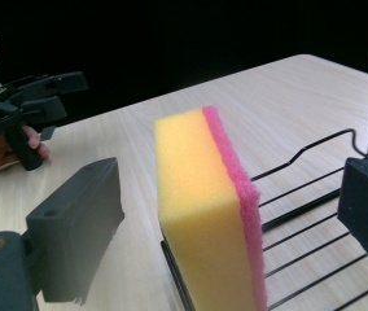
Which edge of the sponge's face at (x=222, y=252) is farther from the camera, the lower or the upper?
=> Lower.
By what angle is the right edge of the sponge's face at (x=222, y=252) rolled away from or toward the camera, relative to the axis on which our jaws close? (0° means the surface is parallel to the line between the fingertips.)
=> 7 deg away.
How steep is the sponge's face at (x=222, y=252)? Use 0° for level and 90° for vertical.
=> 83 deg.
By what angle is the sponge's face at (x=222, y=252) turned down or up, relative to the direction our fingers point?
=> 10 deg down.
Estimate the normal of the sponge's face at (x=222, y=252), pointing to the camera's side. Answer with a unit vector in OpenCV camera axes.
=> [0.06, 0.46, -0.89]
